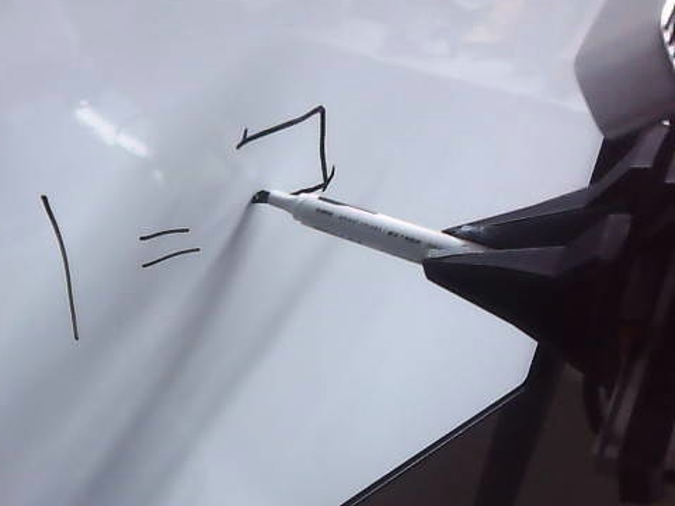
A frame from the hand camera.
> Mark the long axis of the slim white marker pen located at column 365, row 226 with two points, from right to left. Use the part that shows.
column 483, row 259 and column 253, row 194
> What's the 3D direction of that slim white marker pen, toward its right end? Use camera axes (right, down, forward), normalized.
[0.89, 0.29, -0.34]
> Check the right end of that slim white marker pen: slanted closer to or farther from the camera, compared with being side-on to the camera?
Closer to the camera.
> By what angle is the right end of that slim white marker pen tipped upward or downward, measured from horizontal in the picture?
16° downward.
